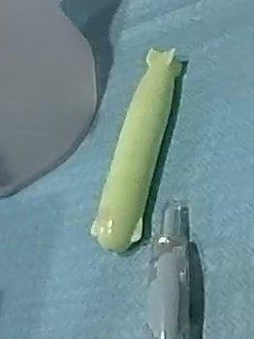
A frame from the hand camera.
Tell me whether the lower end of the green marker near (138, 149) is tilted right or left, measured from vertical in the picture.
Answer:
left
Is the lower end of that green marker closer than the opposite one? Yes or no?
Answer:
yes
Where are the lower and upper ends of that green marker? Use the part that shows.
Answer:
(111, 251) and (170, 48)
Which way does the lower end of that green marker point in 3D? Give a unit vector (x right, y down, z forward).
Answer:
(-0.26, 0.89, -0.37)
